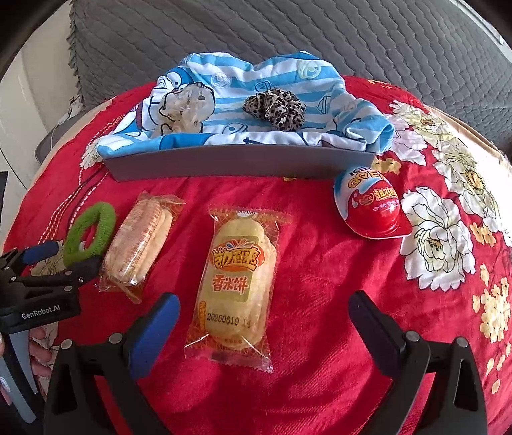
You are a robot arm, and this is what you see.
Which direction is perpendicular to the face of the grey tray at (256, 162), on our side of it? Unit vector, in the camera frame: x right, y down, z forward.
x=-0.13, y=0.80, z=-0.59
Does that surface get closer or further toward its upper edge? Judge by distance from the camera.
closer
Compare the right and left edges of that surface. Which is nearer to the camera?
right
